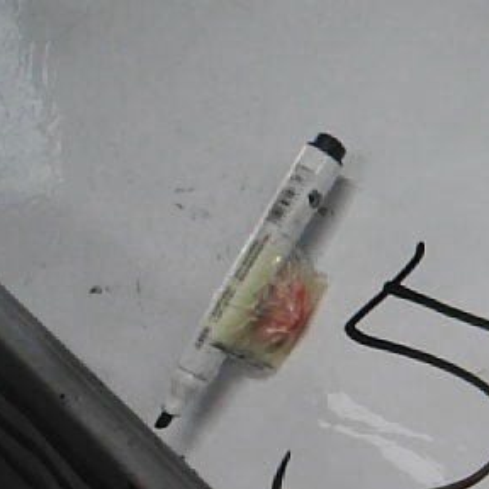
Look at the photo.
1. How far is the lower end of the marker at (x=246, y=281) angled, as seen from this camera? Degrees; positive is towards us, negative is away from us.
8
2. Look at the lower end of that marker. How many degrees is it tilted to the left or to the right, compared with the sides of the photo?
Left by 32 deg
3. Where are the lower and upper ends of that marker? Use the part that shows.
(x=155, y=427) and (x=334, y=137)
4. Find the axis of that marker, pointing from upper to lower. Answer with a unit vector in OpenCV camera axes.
[-0.52, 0.84, -0.16]
